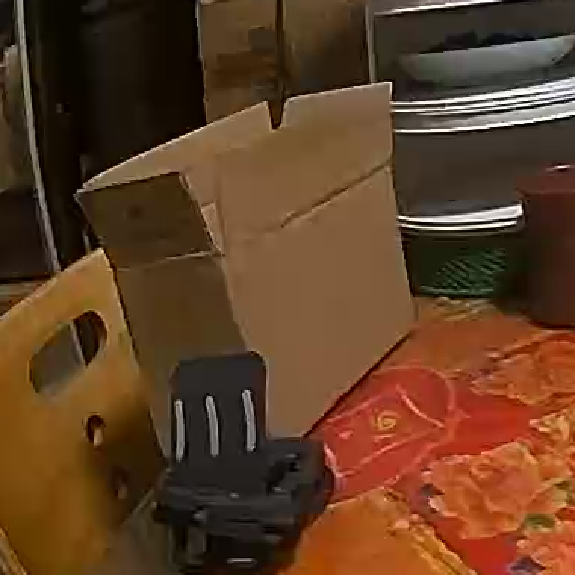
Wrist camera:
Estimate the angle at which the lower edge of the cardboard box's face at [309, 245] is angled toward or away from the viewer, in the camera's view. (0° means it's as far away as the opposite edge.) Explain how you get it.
Normal (right, down, forward): [0.79, 0.01, -0.62]
Result: 1° toward the viewer
